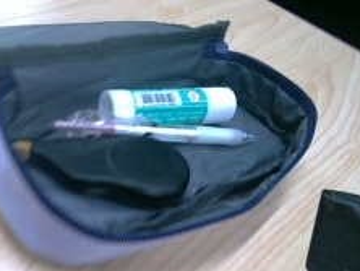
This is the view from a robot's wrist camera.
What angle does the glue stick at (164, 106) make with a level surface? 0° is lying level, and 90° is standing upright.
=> 0 degrees.
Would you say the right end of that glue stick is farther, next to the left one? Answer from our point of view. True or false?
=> True.
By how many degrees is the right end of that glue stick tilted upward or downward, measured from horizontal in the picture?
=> 0 degrees.
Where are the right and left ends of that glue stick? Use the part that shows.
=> (236, 106) and (98, 107)
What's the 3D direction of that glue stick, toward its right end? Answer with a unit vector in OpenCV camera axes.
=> [0.85, -0.02, 0.53]
